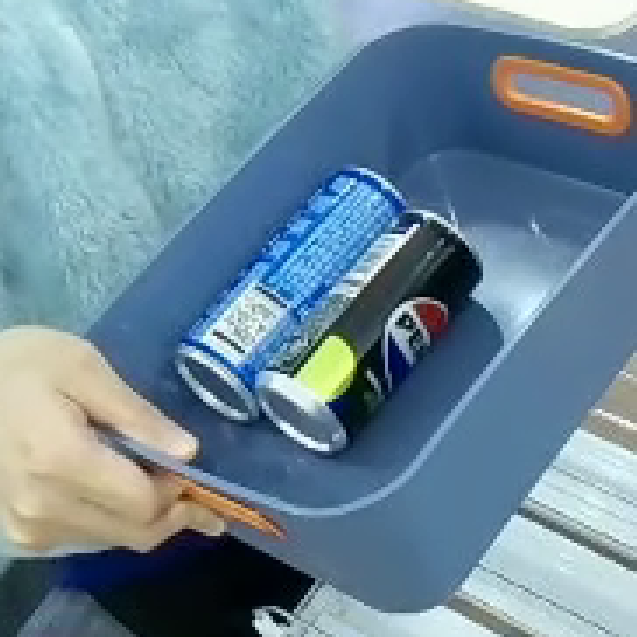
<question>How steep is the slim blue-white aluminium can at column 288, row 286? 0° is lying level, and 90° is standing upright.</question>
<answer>1 degree.</answer>
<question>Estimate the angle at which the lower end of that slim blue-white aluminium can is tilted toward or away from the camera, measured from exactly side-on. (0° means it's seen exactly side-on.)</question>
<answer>Toward the camera by 24 degrees.</answer>
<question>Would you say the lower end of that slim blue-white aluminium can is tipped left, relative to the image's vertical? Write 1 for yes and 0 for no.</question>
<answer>1</answer>
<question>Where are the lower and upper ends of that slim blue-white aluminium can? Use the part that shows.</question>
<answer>column 198, row 397 and column 380, row 177</answer>
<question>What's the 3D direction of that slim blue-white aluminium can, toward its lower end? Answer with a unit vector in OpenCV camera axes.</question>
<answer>x=-0.57, y=0.72, z=-0.40</answer>
